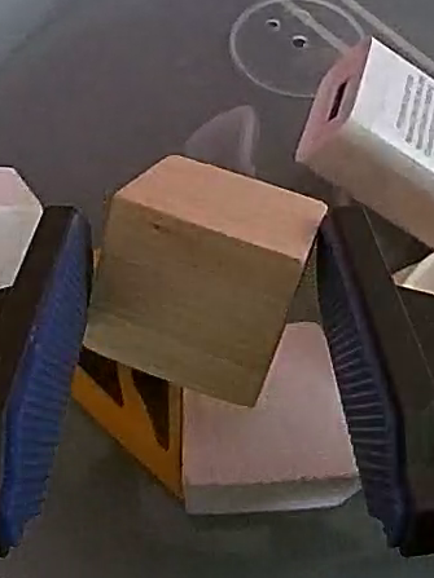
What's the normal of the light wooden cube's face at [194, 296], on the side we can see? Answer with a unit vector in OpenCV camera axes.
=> [-0.32, 0.44, -0.84]
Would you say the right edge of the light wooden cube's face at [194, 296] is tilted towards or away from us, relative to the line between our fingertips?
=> Towards
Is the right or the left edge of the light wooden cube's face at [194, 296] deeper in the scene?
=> Left
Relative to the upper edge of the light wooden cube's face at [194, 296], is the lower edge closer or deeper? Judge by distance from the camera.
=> Deeper
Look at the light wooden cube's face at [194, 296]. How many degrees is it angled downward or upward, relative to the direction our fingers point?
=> Up by 7°
